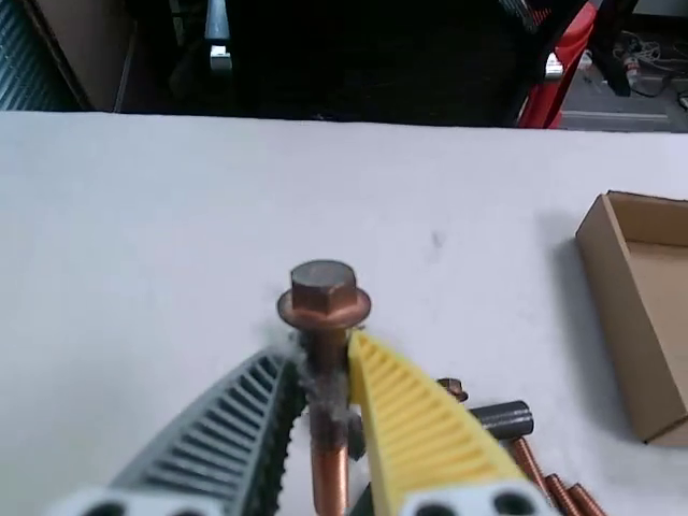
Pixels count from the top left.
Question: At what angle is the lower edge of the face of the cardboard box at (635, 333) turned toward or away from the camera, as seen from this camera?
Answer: 7° toward

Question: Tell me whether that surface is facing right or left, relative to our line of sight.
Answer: Left

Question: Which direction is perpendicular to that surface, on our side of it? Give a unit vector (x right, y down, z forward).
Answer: x=-1.00, y=-0.10, z=0.00

